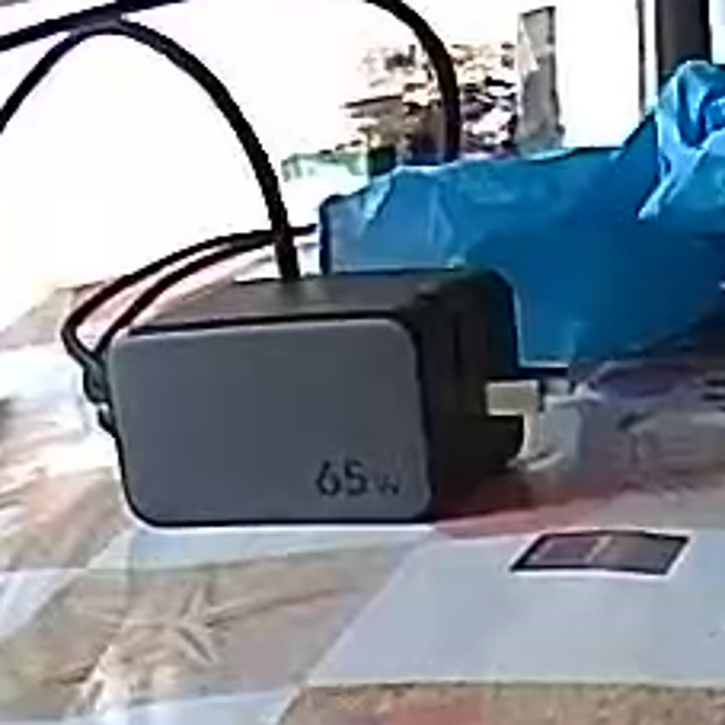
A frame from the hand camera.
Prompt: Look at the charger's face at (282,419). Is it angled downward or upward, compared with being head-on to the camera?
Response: downward

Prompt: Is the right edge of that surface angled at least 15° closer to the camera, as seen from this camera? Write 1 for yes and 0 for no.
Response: 1

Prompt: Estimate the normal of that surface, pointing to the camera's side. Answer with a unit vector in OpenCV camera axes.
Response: [-0.46, 0.25, -0.85]

